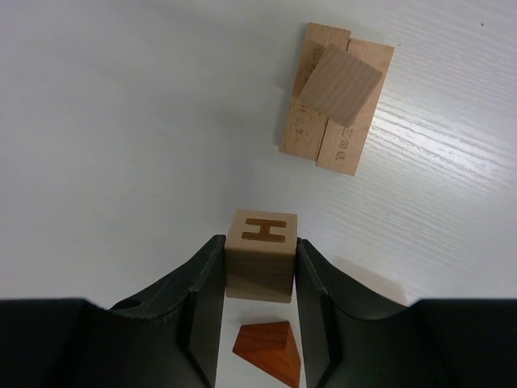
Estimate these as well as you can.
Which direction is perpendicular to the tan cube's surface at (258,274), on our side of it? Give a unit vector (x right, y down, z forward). x=-0.12, y=0.47, z=-0.87
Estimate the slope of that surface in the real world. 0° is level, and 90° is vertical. 11 deg
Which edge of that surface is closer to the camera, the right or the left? right
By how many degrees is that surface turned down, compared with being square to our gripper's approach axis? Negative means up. -20
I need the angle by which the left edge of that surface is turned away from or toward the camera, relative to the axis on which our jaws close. away by 7 deg
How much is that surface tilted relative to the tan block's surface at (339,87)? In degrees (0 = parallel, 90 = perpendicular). 12 deg
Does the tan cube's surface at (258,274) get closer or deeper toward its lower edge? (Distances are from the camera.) deeper
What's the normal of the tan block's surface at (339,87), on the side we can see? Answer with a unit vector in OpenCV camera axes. x=-0.22, y=0.29, z=-0.93
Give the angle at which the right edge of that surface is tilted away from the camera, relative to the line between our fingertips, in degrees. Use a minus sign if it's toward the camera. -12
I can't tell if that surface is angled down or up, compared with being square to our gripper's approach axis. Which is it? up
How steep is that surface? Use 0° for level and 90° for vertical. 2 deg
